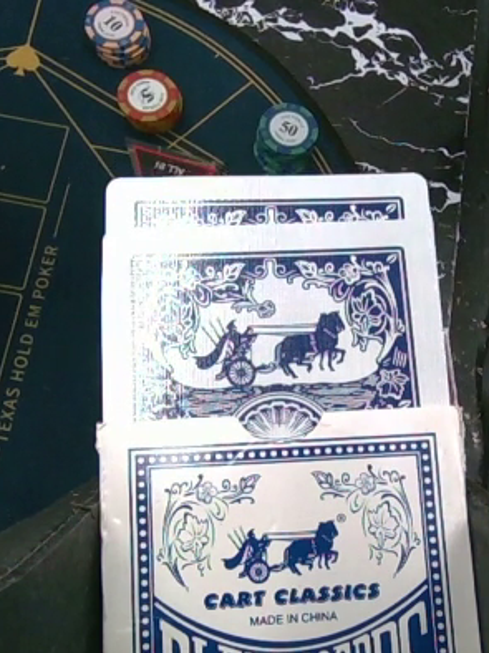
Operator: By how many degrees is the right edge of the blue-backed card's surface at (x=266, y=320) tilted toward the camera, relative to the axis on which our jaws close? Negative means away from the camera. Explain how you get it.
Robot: Normal (right, down, forward): x=-0.02, y=-0.35, z=-0.94
Line between the fingertips: x=1.00, y=0.00, z=-0.07
Result: -3
